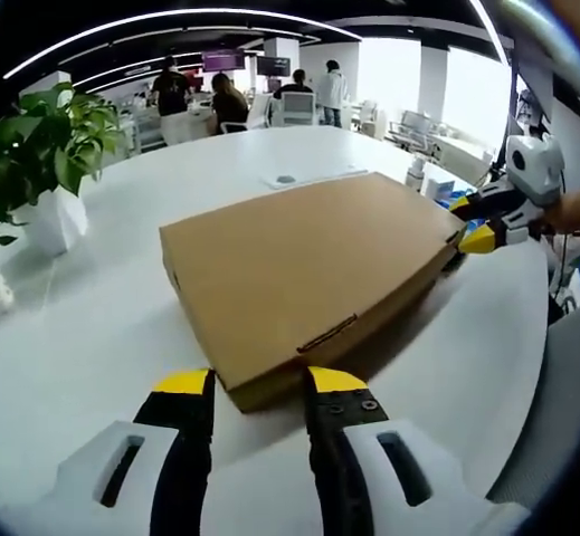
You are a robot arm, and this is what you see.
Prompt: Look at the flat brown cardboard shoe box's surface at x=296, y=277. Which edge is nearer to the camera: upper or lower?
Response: lower

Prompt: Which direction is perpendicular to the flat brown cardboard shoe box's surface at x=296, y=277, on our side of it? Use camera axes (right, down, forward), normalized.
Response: [0.06, -0.70, -0.71]

